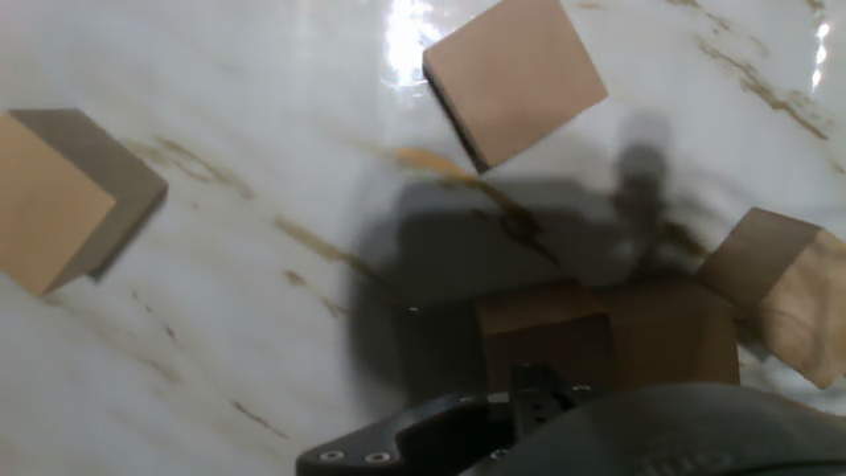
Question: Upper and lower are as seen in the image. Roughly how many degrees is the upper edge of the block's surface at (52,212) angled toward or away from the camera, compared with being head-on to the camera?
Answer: toward the camera by 11°

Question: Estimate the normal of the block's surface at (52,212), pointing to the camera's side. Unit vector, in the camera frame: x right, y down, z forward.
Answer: (0.00, 0.20, -0.98)

